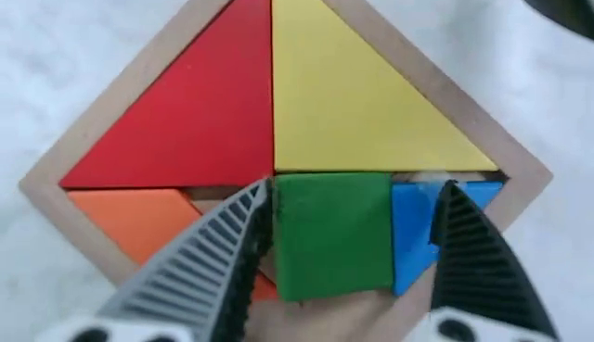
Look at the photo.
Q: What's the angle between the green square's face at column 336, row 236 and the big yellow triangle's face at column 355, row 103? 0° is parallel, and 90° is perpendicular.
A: 4 deg
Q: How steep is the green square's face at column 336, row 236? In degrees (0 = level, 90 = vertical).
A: 5 deg
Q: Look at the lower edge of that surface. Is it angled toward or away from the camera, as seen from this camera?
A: away from the camera
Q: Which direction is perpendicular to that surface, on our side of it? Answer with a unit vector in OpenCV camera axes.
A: x=0.06, y=0.10, z=-0.99
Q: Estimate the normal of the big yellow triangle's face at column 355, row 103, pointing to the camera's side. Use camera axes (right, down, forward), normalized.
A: x=-0.01, y=0.08, z=-1.00
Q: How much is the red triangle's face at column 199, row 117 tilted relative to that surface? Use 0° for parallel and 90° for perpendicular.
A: 2 deg
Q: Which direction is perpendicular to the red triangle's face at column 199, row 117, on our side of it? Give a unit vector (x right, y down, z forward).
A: x=-0.05, y=0.08, z=-1.00
